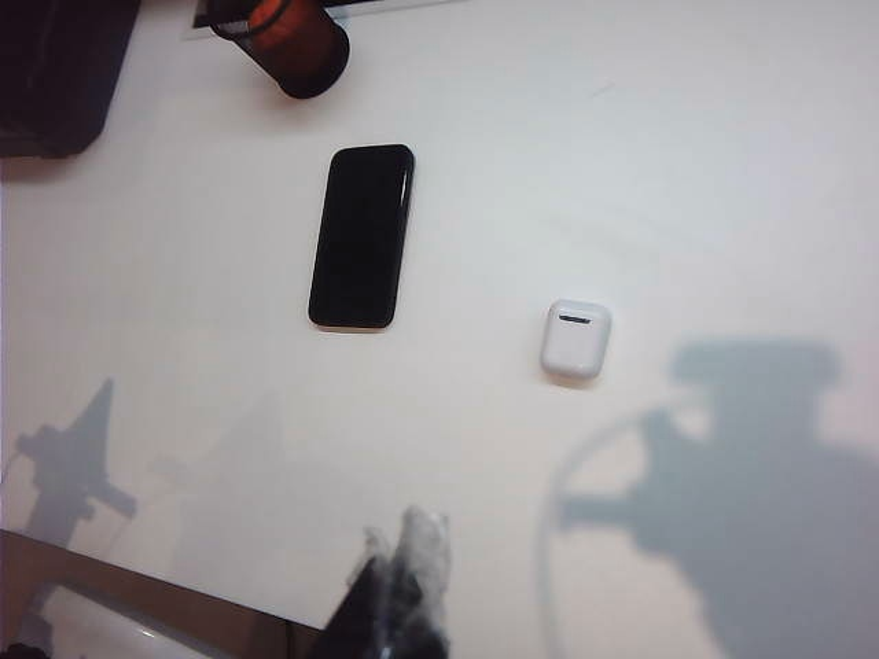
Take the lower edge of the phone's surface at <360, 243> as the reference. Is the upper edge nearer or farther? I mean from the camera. farther
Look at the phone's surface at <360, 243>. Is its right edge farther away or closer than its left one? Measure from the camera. closer
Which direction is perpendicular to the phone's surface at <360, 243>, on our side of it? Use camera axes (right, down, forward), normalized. x=-0.38, y=-0.22, z=-0.90
